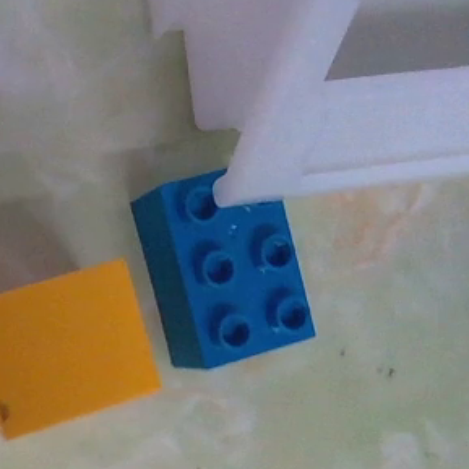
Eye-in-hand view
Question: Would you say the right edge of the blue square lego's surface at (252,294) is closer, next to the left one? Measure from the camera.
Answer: no

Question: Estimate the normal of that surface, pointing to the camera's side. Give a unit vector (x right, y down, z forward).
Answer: (0.49, -0.15, -0.86)

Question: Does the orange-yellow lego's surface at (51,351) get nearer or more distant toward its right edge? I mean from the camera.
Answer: more distant

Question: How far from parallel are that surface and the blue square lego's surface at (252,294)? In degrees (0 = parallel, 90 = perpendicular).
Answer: 3°

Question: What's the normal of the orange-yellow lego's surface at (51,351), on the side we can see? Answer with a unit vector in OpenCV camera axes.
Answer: (0.48, -0.19, -0.86)

